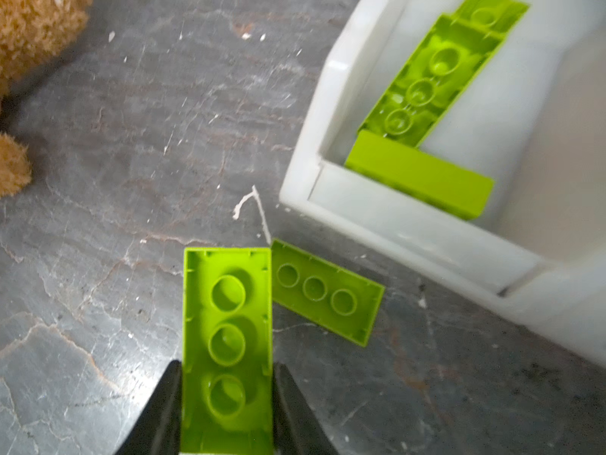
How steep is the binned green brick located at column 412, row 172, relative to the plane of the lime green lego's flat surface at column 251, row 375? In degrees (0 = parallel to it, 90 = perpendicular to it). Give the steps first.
Ends: right column 490, row 202; left column 351, row 148
Axis, left to right (right, down, forward): x=0.90, y=0.44, z=-0.03
Other normal: x=0.18, y=-0.25, z=-0.95
Result: 5°
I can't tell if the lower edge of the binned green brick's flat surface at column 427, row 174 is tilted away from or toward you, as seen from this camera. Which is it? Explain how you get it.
Normal (right, down, forward): x=0.06, y=-0.18, z=-0.98
Result: toward me
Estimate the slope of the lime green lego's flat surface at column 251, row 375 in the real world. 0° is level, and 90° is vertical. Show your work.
Normal (right, down, forward): x=0.18, y=-0.25, z=-0.95
Up: x=0.09, y=-0.26, z=-0.96
Result: 5°
